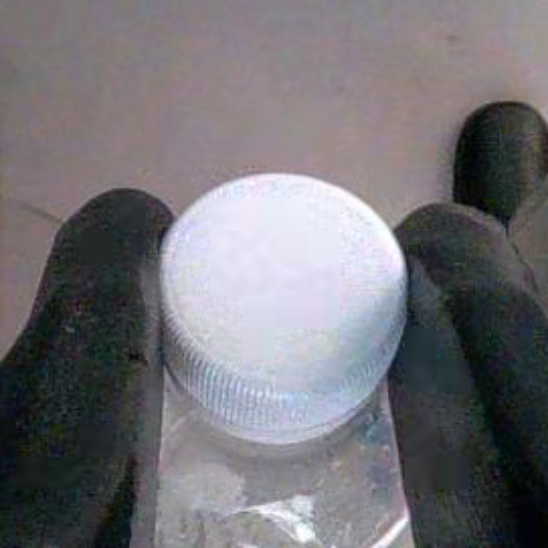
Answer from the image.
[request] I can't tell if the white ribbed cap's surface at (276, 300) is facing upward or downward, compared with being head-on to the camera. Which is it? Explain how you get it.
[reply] Normal (right, down, forward): x=0.12, y=-0.44, z=-0.89
Result: upward
